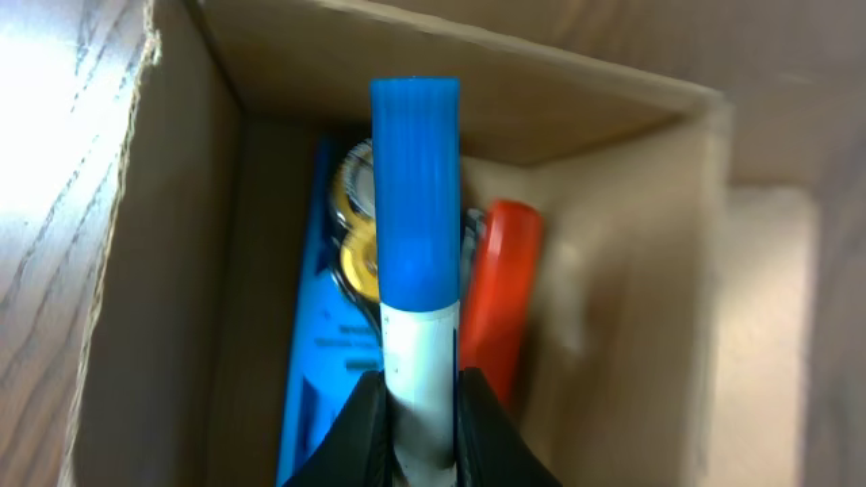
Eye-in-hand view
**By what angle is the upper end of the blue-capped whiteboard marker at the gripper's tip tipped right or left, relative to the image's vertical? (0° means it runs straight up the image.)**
Right by 1°.

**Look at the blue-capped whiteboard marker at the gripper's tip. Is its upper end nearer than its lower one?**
Yes.

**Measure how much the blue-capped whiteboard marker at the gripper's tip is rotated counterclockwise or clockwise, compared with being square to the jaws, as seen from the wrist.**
Clockwise by 1°.

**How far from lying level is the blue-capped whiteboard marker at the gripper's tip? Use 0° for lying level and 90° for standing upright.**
12°.

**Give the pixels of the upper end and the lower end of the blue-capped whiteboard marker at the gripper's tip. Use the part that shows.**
(x=421, y=77) and (x=416, y=484)

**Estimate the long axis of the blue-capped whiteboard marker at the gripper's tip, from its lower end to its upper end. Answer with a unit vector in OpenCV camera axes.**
(0.02, -0.98, -0.22)

